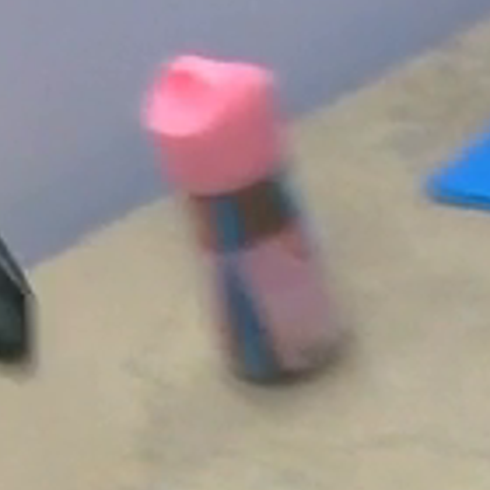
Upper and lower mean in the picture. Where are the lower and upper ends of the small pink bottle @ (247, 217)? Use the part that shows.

(296, 380) and (197, 50)

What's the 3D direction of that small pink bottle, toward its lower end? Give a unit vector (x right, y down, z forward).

x=0.27, y=0.82, z=0.51

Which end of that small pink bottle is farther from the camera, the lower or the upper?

Lower

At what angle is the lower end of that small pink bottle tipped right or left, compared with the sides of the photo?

17 degrees right

